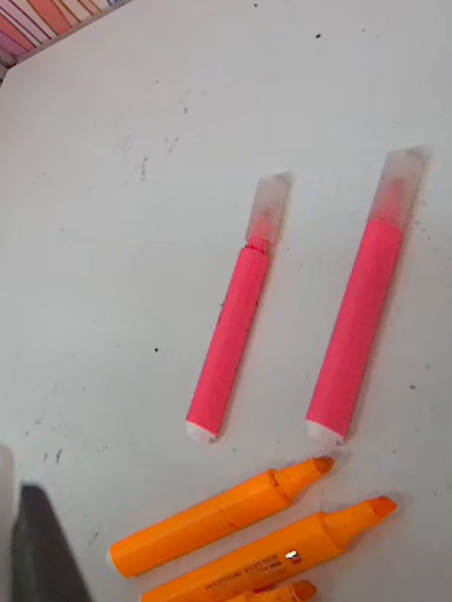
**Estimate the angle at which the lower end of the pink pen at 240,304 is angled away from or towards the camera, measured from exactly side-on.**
19 deg towards

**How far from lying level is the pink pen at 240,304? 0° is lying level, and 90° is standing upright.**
1 deg

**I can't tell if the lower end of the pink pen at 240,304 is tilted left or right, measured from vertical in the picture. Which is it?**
Left

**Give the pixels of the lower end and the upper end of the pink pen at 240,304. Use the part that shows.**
198,439 and 280,172

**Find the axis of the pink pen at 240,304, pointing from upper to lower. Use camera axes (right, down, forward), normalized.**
[-0.32, 0.89, -0.31]

